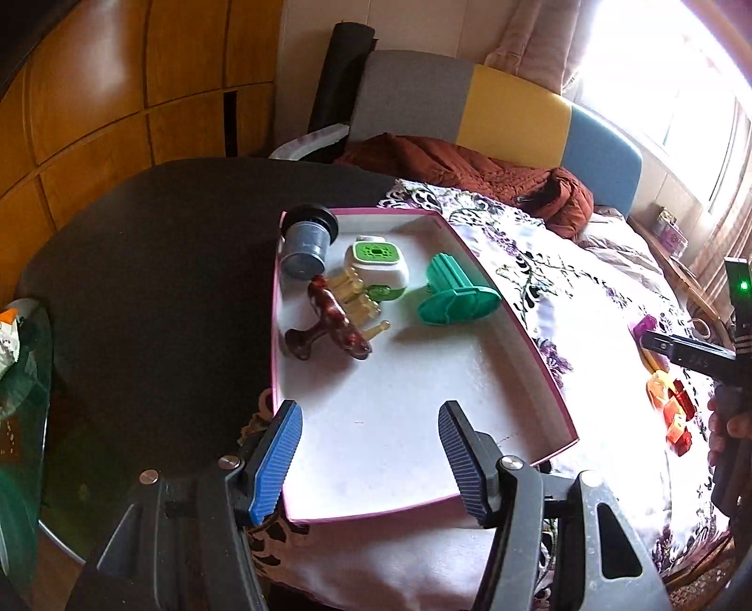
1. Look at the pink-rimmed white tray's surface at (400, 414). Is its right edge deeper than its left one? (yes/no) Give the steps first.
Normal (right, down, forward): (0.13, -0.70, -0.70)
Result: yes
